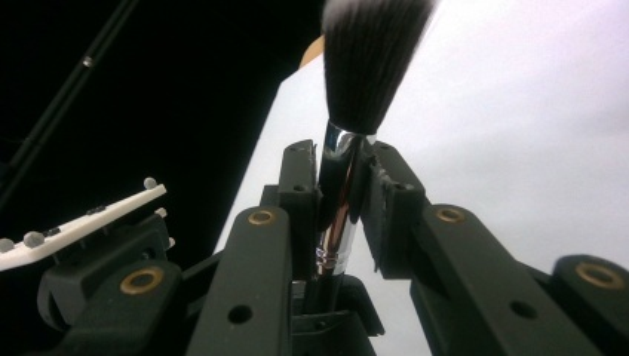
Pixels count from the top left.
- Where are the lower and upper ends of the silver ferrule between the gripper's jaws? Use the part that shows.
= (332, 276) and (344, 124)
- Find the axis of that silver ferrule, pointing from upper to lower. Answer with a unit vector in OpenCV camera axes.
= x=-0.05, y=0.93, z=0.35
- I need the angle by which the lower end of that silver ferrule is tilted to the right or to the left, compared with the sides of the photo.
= left by 5 degrees
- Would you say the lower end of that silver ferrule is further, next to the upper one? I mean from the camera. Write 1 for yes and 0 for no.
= 1
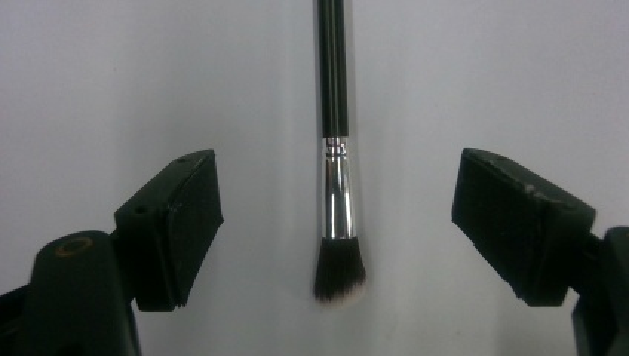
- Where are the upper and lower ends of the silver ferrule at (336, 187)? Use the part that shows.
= (334, 138) and (339, 237)
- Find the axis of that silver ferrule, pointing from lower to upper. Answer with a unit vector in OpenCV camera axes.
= x=-0.05, y=-1.00, z=-0.05
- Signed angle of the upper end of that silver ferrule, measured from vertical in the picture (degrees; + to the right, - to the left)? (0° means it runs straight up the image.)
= -3
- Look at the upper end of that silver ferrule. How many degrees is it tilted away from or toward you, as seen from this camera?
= toward by 5 degrees
